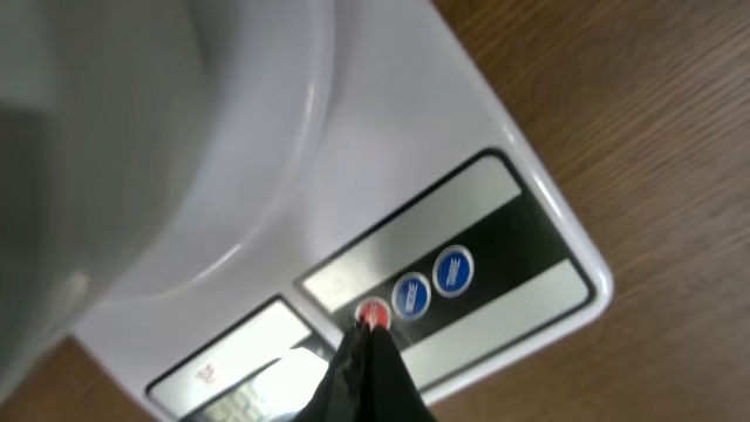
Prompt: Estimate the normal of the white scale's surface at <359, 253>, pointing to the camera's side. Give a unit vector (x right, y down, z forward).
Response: [-0.09, 0.32, -0.94]

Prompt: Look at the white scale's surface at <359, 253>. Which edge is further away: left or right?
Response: Left

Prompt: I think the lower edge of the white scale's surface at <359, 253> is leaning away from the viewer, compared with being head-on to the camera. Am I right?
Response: Yes

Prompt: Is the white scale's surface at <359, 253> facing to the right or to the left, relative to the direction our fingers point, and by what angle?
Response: 5 deg left

